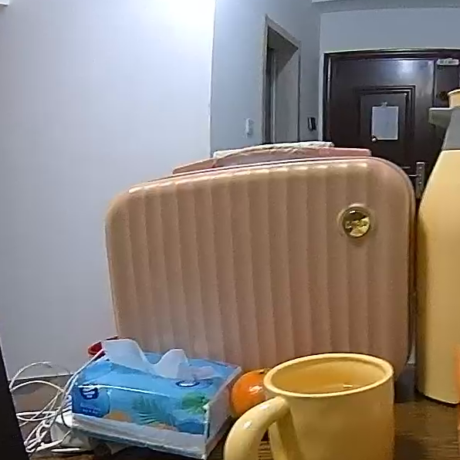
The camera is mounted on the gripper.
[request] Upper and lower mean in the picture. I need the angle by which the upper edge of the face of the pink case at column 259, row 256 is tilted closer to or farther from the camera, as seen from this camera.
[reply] closer by 7 degrees
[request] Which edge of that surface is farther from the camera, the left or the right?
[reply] left
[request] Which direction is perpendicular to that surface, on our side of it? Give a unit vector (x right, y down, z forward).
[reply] [-0.31, 0.08, -0.95]
